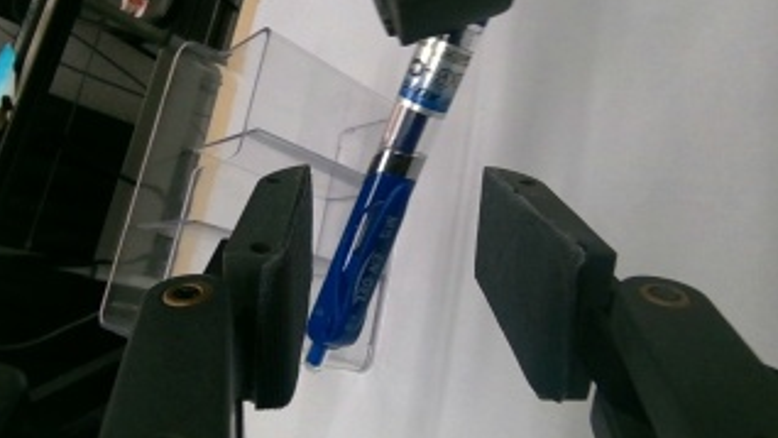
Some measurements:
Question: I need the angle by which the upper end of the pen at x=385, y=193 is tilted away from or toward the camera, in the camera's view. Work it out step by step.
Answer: Ends: upper x=454, y=15; lower x=317, y=368
Axis, lower to upper (right, down, forward): (0.35, -0.89, -0.30)
Result: 17° toward

